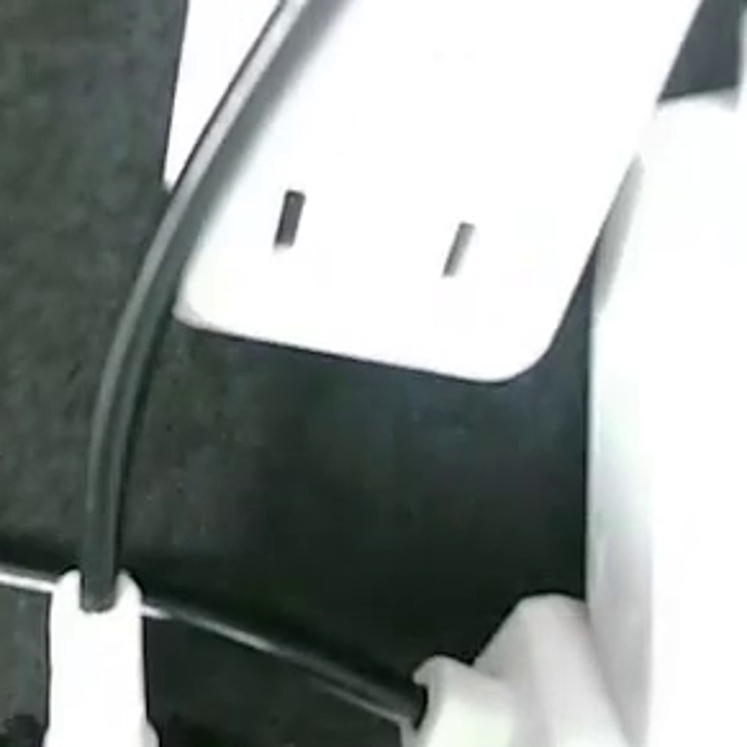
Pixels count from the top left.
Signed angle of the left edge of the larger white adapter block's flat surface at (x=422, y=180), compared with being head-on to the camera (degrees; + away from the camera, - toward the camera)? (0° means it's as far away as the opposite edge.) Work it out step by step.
Normal (right, down, forward): x=0.05, y=0.49, z=-0.87
Result: -5
